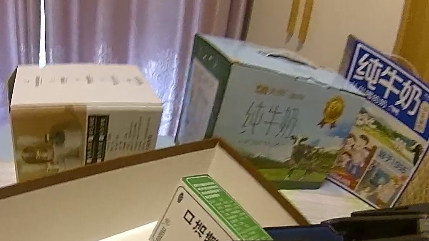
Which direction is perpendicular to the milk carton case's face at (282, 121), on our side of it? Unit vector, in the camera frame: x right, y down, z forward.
x=0.36, y=0.52, z=-0.77
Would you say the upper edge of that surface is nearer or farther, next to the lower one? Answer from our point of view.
nearer
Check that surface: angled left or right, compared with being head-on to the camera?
right
